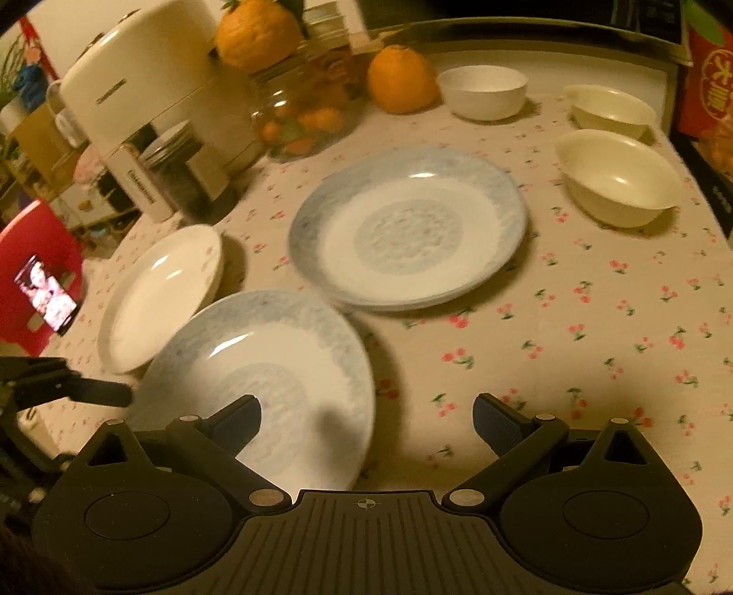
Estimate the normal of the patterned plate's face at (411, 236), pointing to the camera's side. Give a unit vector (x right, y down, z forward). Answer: x=-0.29, y=-0.58, z=-0.76
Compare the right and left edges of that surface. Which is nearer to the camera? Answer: Right.
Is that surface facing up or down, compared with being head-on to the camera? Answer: Up.
